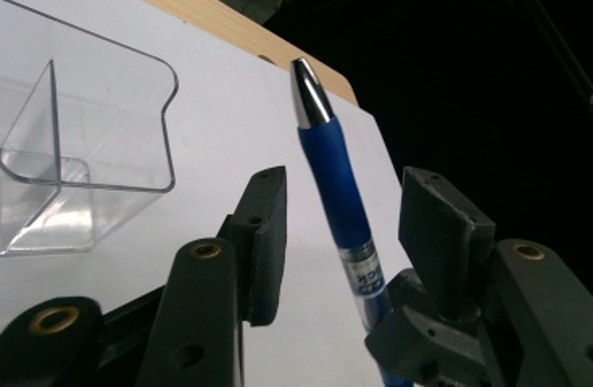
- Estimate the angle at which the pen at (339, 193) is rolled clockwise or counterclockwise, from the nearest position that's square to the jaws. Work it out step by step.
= Ends: lower (380, 328); upper (298, 59)
Axis, upper to lower (right, down, forward): [0.31, 0.86, 0.40]
Fingers: [0.07, -0.30, 0.95]
Result: 17 degrees counterclockwise.
